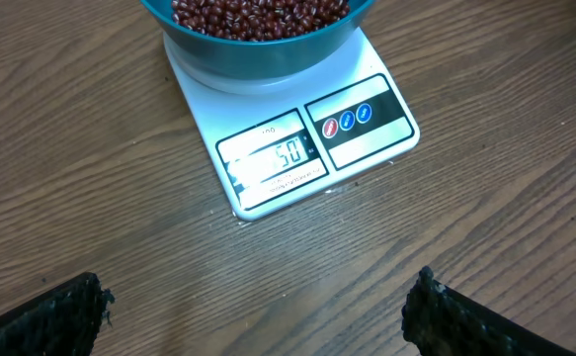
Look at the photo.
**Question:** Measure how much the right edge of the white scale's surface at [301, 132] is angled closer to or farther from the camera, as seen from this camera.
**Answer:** Farther from the camera by 7 degrees.

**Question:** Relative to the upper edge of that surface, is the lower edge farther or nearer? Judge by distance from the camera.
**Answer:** Nearer.

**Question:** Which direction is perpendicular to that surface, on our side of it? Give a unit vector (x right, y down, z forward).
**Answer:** x=0.08, y=-0.19, z=-0.98

